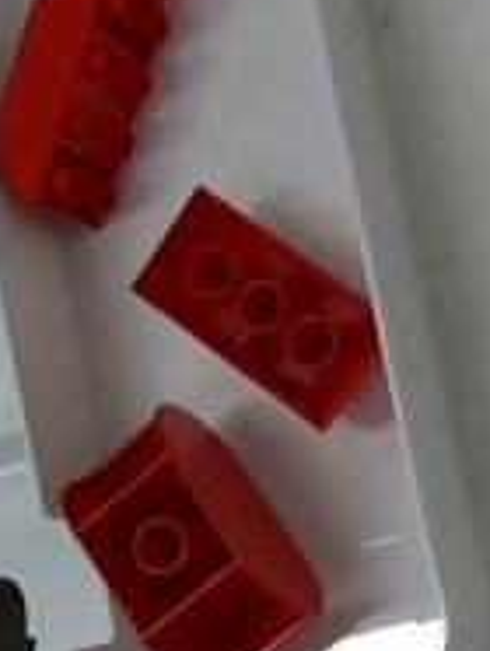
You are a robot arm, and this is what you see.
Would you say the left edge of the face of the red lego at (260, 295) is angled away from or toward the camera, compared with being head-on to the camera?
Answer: Away from the camera.
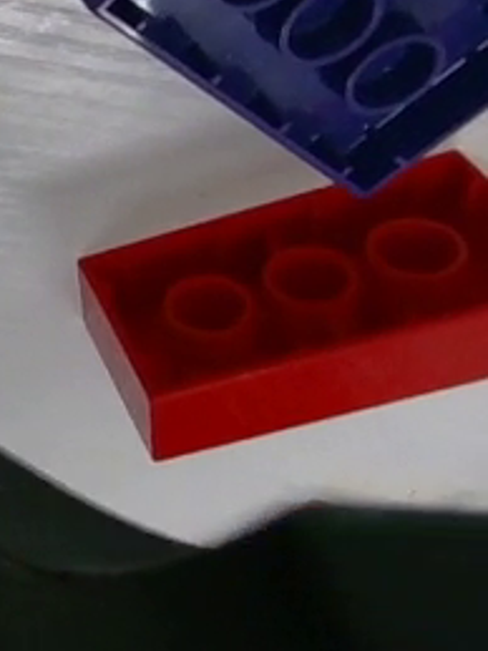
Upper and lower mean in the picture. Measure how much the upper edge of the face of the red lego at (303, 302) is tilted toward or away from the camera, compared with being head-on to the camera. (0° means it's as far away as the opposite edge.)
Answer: Away from the camera by 39°.
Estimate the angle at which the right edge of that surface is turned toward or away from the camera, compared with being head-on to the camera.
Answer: Away from the camera by 7°.
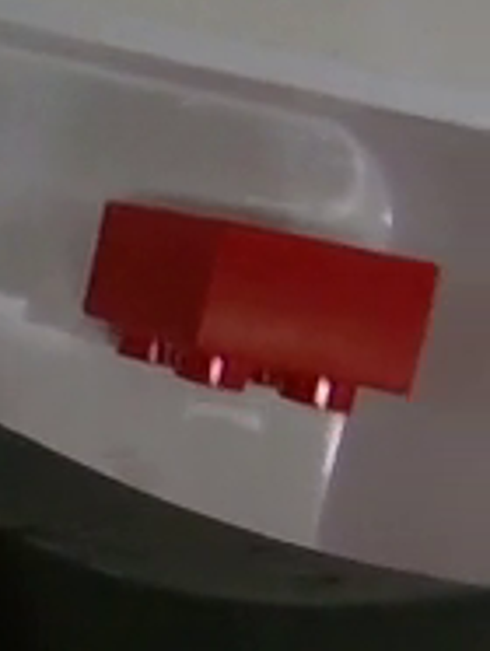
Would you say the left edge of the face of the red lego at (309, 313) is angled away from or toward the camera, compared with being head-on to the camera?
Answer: Toward the camera.
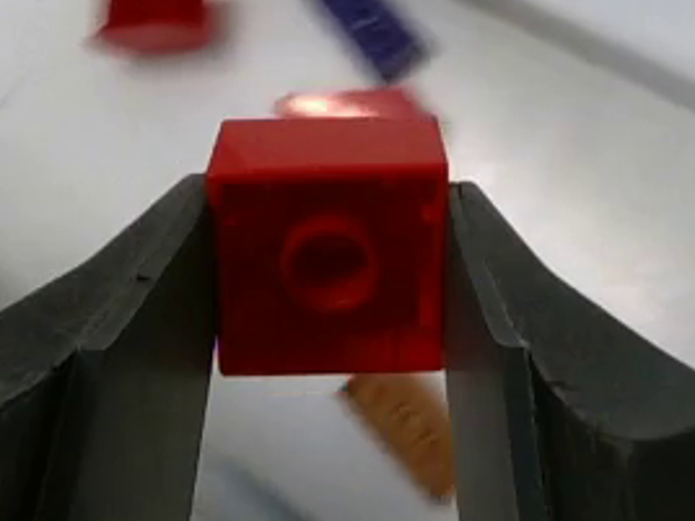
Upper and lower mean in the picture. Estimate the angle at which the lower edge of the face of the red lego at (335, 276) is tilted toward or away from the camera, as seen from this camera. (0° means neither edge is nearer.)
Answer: Away from the camera by 31°.
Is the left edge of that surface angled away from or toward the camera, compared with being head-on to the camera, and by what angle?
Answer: Away from the camera by 2°.
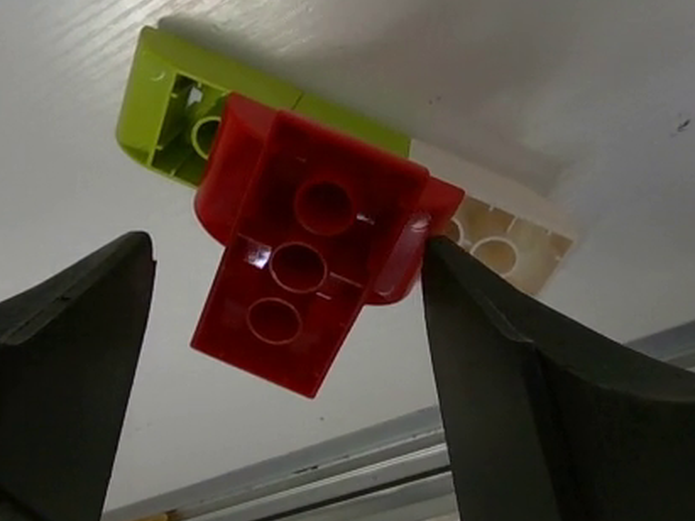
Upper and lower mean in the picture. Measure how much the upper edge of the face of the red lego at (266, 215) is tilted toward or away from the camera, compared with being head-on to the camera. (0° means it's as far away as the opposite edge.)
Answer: Toward the camera by 26°.
